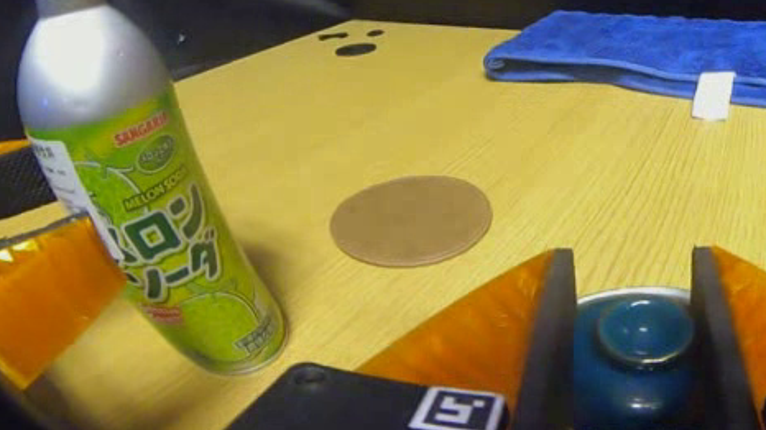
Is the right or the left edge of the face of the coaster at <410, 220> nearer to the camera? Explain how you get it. Normal (right, down, forward): [-0.19, -0.82, -0.55]
Result: right
